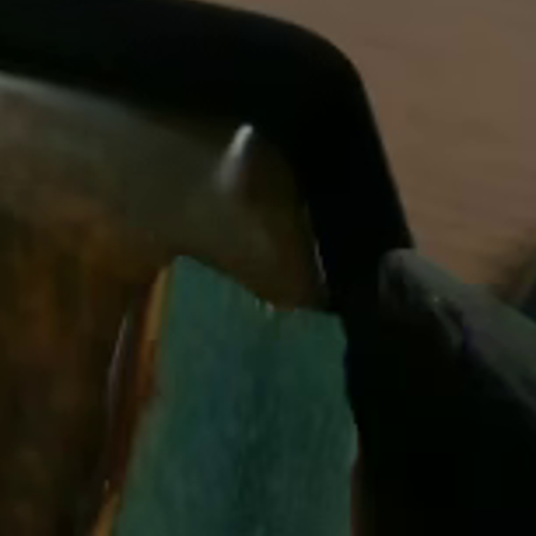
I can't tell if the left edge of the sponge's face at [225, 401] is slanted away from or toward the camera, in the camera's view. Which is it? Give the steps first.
Normal (right, down, forward): x=0.44, y=-0.57, z=-0.70
Result: toward
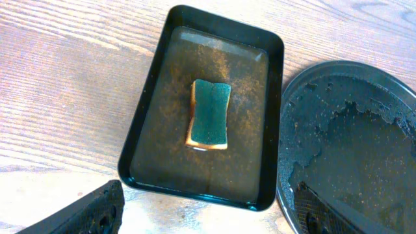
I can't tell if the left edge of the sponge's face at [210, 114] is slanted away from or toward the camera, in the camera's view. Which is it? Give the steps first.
Normal (right, down, forward): x=0.17, y=-0.33, z=-0.93
Result: toward
